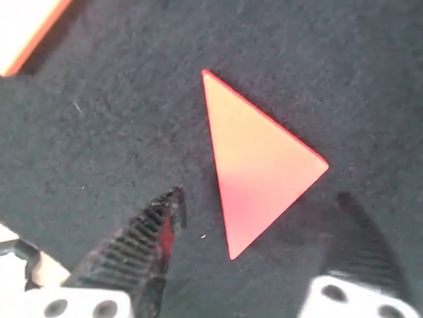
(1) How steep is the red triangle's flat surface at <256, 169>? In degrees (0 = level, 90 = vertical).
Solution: 3 degrees
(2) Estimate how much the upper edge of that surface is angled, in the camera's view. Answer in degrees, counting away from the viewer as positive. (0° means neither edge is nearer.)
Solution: -28
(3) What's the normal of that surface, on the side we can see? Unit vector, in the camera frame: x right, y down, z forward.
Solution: [0.03, 0.43, -0.90]
